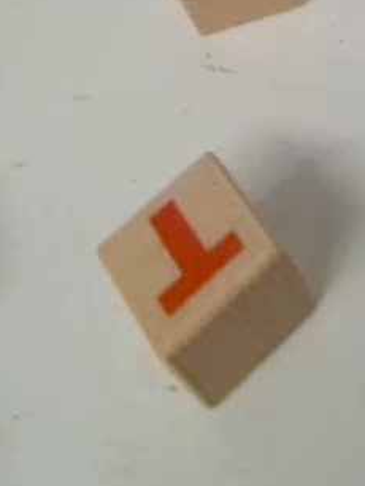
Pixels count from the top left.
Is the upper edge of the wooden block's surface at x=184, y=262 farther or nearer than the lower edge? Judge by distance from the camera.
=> farther
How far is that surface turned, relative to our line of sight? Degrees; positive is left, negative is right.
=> 23
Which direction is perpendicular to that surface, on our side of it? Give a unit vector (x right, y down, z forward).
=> [-0.35, -0.43, -0.83]
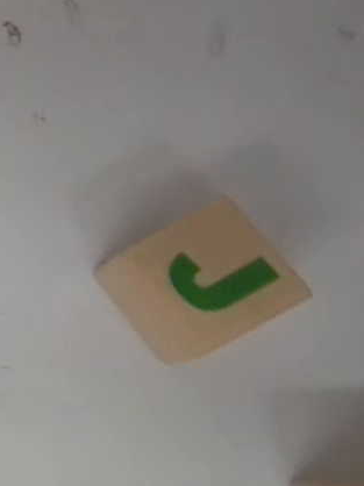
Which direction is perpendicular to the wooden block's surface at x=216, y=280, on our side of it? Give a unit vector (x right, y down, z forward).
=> [0.29, -0.19, -0.94]
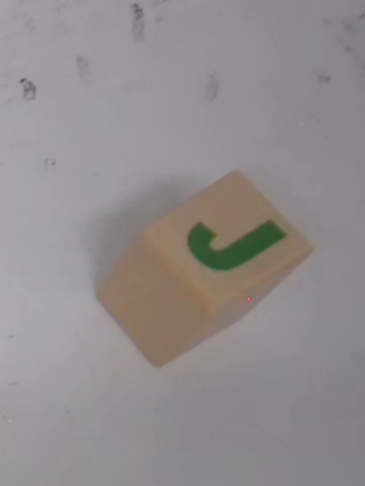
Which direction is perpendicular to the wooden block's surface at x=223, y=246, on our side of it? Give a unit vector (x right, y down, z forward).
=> [0.37, -0.53, -0.76]
